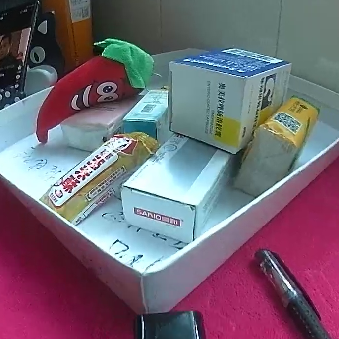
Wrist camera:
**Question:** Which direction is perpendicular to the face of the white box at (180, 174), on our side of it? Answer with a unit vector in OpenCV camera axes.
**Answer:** (-0.01, -0.82, -0.57)

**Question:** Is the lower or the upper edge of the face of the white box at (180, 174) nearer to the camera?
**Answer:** Lower

